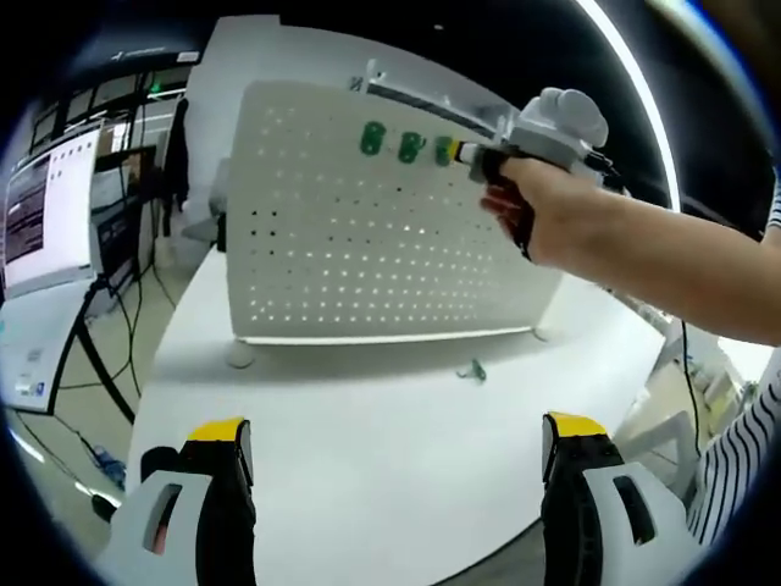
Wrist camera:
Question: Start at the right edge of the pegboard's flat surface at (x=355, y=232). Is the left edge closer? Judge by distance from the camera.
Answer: yes

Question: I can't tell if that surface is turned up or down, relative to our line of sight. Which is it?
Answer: down

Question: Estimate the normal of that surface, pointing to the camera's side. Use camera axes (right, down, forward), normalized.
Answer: [0.33, 0.50, -0.80]

